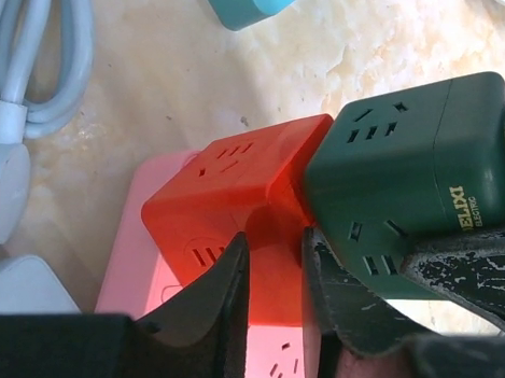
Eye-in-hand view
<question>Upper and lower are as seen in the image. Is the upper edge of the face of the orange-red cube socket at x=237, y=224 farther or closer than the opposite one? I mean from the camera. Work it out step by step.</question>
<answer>Normal (right, down, forward): [-0.49, 0.37, -0.79]
Result: Closer</answer>
